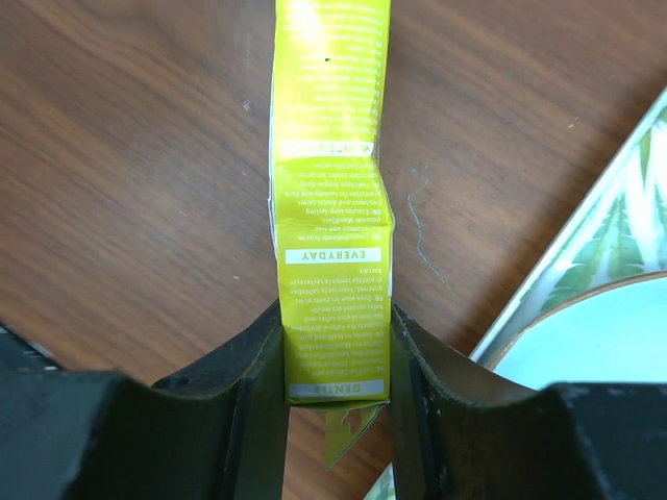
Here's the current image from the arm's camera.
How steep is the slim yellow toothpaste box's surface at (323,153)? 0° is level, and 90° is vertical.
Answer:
4°
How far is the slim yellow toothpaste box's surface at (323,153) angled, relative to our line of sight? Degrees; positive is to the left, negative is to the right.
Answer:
1
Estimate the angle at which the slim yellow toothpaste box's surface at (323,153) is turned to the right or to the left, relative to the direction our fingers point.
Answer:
Right by 2°
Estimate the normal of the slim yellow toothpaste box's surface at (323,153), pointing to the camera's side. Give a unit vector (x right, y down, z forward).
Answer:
[0.01, 0.07, -1.00]
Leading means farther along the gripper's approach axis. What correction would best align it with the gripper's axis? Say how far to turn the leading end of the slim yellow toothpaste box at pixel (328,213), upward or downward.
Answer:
Turn it down by 43°
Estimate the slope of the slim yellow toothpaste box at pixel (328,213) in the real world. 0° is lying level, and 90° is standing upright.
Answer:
2°
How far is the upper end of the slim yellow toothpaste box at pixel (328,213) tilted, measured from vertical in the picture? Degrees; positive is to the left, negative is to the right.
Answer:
1
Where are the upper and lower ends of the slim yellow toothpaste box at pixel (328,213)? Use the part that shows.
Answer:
(324,0) and (333,406)
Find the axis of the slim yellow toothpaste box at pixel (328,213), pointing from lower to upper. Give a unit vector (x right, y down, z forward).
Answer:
[-0.02, -1.00, -0.04]
